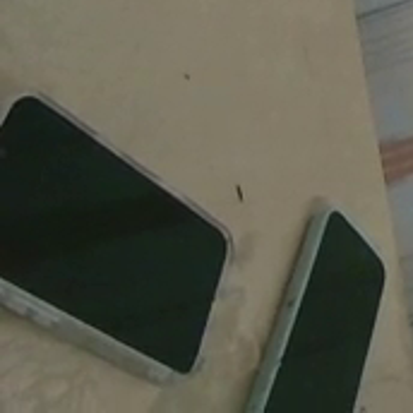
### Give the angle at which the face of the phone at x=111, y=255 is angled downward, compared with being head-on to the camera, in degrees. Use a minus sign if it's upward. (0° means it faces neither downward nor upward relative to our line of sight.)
-12

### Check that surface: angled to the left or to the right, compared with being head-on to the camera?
To the right

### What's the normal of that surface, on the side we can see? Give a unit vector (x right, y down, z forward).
(0.78, -0.16, -0.60)

